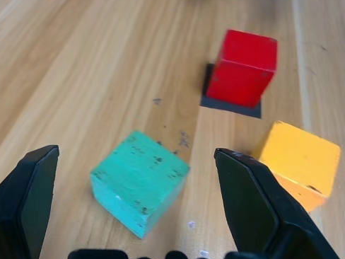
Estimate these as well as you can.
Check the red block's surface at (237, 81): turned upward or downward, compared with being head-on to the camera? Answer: Down
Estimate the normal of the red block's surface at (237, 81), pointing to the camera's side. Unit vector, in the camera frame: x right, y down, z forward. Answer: x=-0.26, y=0.74, z=-0.63
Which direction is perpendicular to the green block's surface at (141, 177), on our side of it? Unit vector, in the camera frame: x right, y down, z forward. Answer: x=0.13, y=-0.59, z=-0.80
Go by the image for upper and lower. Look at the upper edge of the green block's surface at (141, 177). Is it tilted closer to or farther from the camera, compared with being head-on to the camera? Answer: Farther
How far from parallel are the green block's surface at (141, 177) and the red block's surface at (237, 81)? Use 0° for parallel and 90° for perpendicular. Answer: 88 deg
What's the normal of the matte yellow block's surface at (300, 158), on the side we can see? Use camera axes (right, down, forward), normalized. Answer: x=0.12, y=-0.61, z=-0.78
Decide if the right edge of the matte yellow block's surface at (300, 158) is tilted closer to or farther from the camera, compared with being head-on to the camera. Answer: Farther
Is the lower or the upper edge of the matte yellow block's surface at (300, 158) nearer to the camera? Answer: Lower
